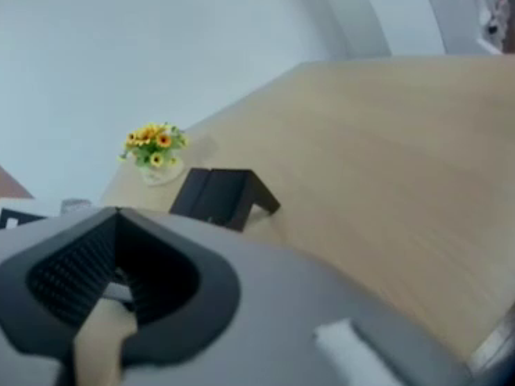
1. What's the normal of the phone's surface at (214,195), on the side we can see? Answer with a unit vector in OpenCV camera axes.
x=-0.38, y=-0.39, z=-0.84
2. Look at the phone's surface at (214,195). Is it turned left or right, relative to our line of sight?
left
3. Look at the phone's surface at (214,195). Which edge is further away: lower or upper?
upper
